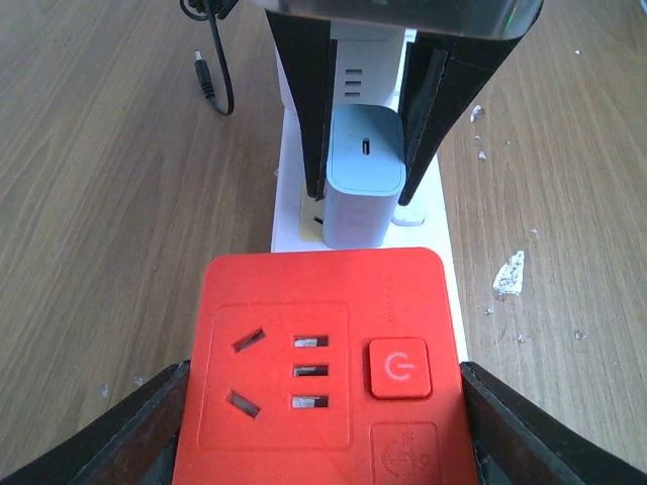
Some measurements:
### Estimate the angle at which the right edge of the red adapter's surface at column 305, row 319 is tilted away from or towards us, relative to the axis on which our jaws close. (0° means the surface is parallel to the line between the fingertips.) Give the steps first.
Normal (right, down, forward): [-0.06, -0.47, -0.88]
Line between the fingertips: [1.00, -0.01, 0.00]
Result: towards us by 3°

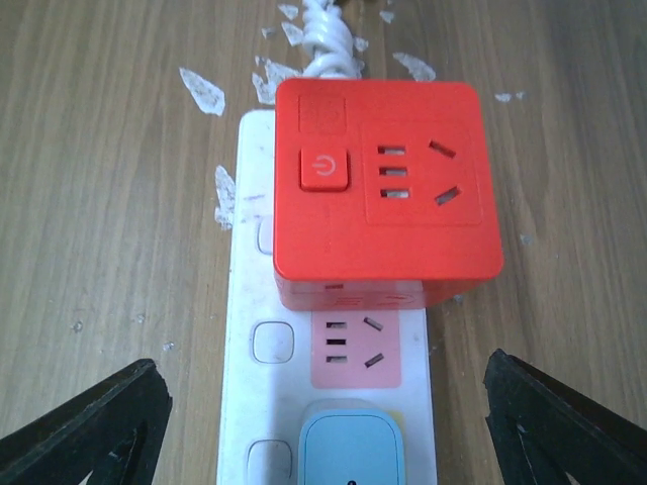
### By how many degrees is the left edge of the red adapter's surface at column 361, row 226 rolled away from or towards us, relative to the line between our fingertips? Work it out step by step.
Normal (right, down, forward): [0.07, -0.27, -0.96]
Line between the fingertips: [1.00, -0.01, -0.01]
Result: towards us by 4°

